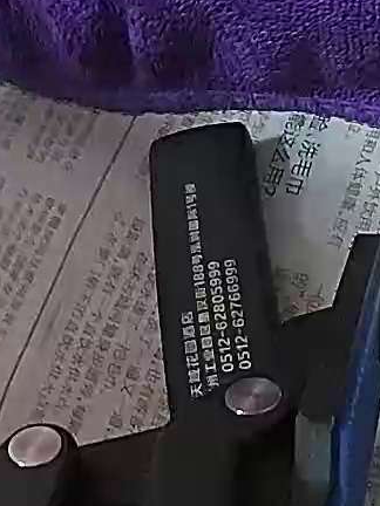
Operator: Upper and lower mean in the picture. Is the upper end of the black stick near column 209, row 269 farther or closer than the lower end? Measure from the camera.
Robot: farther
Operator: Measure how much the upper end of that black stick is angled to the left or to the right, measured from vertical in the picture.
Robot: 2° to the left
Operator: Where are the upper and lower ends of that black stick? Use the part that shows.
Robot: column 207, row 121 and column 219, row 417
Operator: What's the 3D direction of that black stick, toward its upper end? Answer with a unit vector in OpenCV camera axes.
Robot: x=0.00, y=-0.91, z=0.42
